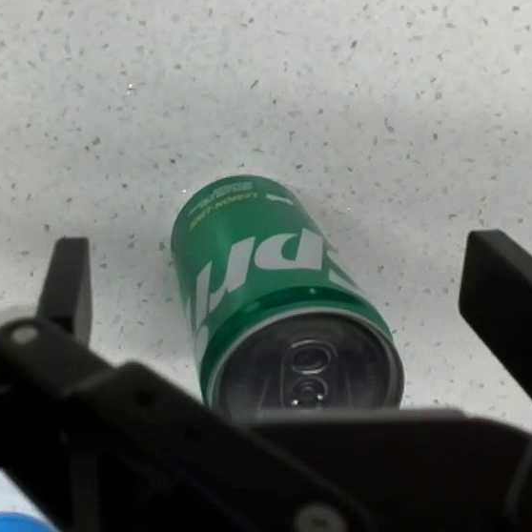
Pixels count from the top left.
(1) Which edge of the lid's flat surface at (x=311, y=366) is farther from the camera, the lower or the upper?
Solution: The lower edge
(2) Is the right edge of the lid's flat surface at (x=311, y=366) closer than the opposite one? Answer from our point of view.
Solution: No
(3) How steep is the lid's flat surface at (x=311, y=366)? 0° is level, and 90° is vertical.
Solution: 4°
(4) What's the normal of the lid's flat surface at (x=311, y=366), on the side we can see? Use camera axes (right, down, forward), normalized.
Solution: (0.29, 0.41, -0.86)
